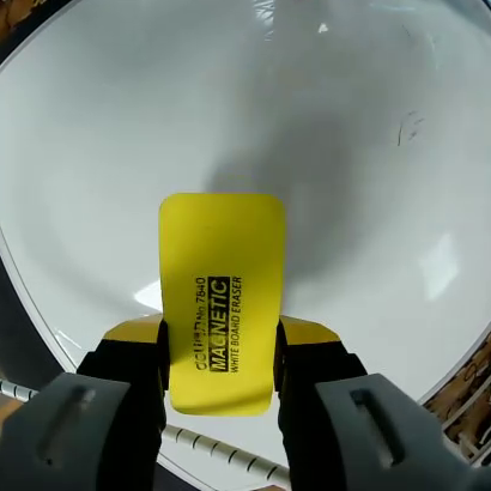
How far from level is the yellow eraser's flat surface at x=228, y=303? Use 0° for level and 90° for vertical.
4°.
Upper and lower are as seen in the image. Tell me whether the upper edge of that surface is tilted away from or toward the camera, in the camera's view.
Toward.
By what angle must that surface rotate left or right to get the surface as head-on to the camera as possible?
Turn it left by 2°.
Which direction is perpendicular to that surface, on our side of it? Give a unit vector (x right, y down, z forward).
(0.11, 0.10, -0.99)
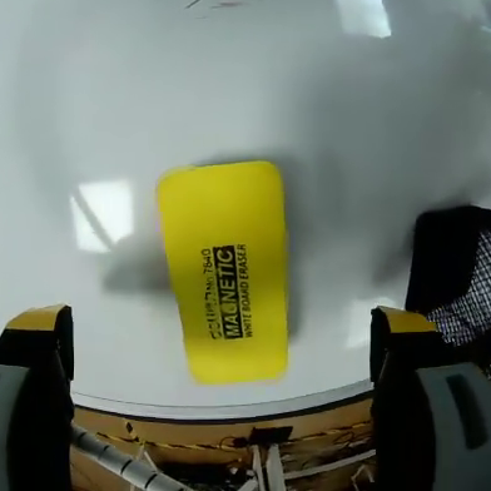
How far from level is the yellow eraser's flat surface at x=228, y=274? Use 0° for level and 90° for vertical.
2°.
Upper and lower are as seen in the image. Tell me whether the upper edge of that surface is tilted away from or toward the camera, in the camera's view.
Toward.
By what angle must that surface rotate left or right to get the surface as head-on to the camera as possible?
0°.
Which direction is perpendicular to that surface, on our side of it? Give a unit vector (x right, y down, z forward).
(0.06, 0.27, -0.96)
